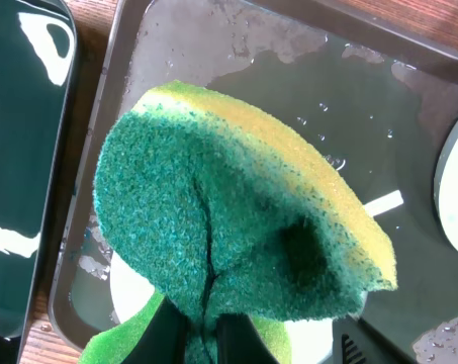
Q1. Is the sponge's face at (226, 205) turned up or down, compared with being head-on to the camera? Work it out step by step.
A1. Normal (right, down, forward): [-0.09, 0.12, -0.99]
Result: Down.

